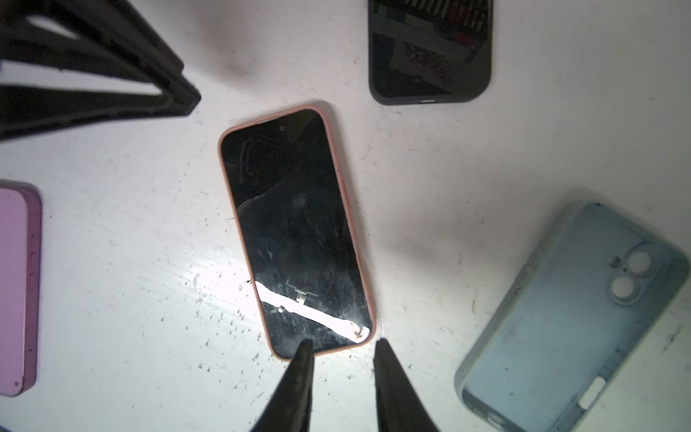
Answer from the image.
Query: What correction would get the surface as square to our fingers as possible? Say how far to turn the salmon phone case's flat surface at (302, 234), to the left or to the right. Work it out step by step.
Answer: Normal (right, down, forward): [-0.06, 0.09, -0.99]
Fingers: [-0.01, -0.46, 0.89]
Result: turn it 5 degrees right
